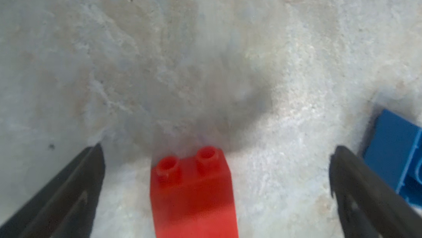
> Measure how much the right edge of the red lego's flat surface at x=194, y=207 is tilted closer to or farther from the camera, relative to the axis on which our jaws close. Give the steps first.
Normal (right, down, forward): x=0.18, y=0.42, z=-0.89
Line between the fingertips: x=1.00, y=0.00, z=-0.01
Result: farther from the camera by 11 degrees
